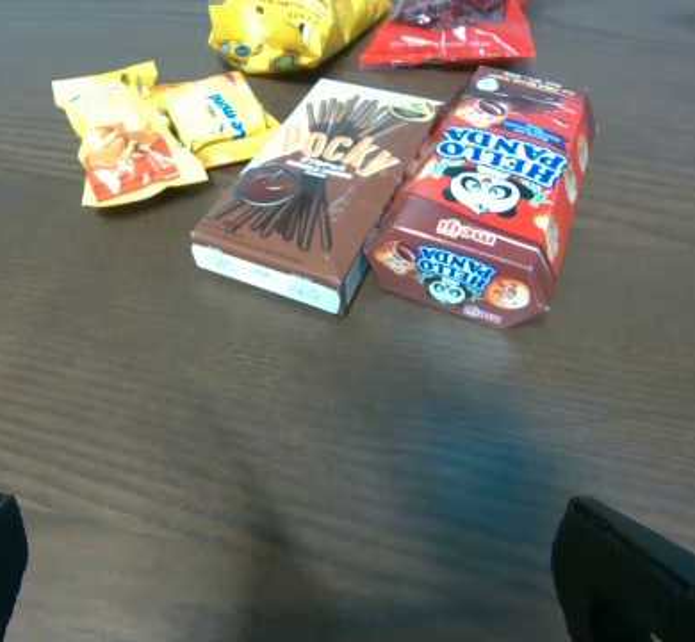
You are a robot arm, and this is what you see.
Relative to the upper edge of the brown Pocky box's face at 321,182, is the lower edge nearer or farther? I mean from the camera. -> Nearer
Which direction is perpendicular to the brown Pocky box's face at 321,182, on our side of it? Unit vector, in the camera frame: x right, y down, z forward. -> (0.02, -0.60, -0.80)
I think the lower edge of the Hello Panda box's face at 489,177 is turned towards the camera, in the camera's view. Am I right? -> Yep
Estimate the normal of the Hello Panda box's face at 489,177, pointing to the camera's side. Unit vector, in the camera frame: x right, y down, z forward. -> (0.06, -0.58, -0.81)
